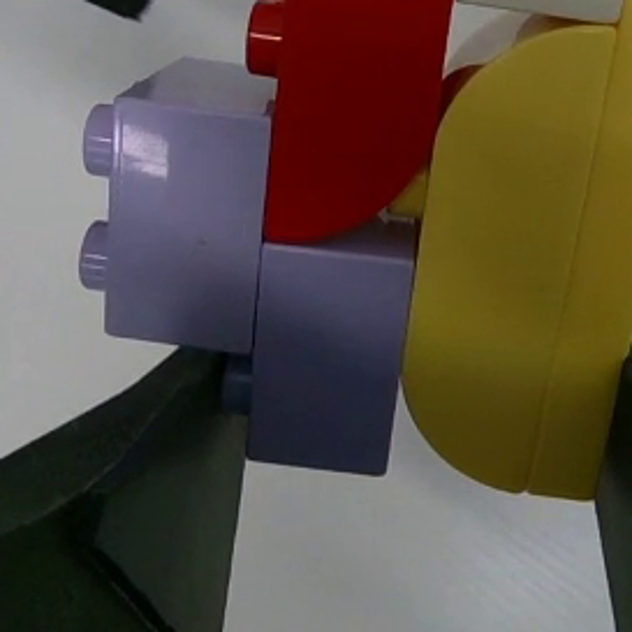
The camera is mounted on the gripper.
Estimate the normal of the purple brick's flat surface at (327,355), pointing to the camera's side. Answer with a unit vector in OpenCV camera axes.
x=-0.13, y=0.43, z=-0.89
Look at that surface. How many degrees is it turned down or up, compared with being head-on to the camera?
28° down
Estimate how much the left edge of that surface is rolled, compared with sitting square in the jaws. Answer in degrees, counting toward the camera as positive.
-1
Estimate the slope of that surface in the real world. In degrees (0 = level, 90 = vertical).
24°
